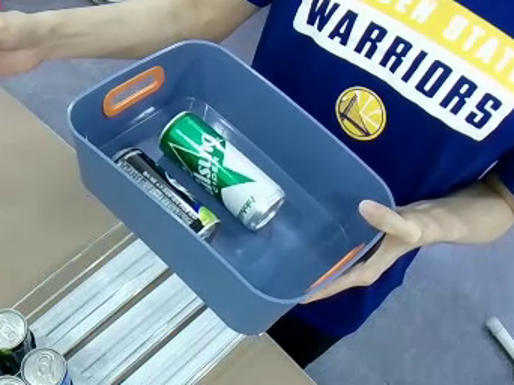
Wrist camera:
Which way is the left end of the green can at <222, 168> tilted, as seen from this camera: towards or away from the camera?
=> away from the camera
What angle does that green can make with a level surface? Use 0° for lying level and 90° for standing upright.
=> 2°
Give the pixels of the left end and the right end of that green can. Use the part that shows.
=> <169, 122> and <273, 216>
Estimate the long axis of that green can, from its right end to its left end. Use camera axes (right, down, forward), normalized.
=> (-0.71, -0.66, 0.25)
